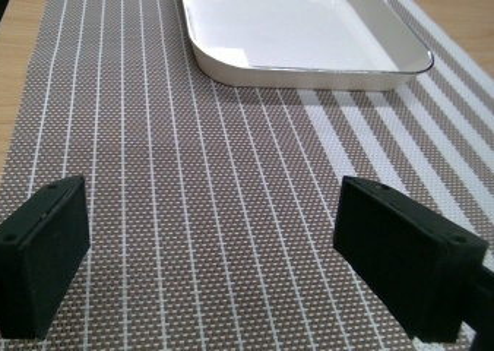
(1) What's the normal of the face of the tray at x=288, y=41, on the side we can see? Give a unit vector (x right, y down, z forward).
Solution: (0.27, -0.57, -0.78)
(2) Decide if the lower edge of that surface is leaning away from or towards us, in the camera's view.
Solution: towards
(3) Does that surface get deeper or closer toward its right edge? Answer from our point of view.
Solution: deeper
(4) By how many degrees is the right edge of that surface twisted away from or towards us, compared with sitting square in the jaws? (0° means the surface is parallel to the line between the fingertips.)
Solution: 6 degrees away
